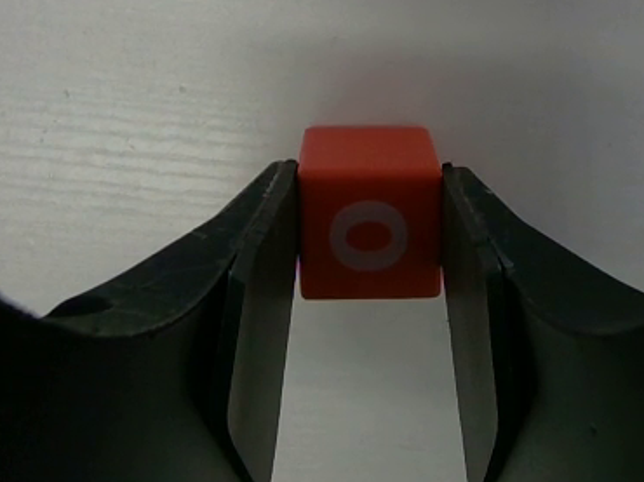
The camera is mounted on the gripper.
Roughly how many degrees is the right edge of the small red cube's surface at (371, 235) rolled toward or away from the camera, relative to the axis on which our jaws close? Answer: away by 3°
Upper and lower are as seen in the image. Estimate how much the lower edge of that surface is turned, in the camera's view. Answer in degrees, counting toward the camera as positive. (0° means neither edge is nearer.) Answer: -26
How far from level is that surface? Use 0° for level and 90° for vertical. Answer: 2°
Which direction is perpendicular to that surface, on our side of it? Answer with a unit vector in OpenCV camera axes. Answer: (-0.02, 0.45, -0.89)
